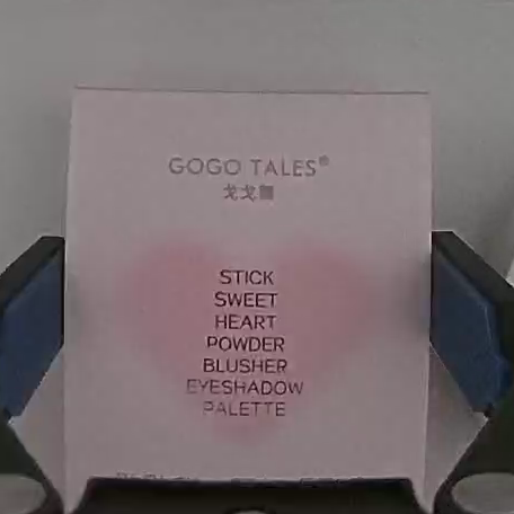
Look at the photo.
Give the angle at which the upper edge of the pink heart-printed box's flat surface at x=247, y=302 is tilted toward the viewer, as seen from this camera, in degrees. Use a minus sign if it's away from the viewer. 3
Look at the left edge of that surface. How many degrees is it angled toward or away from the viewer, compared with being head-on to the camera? 1 deg toward the viewer
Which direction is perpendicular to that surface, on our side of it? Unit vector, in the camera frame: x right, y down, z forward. (0.02, 0.00, -1.00)
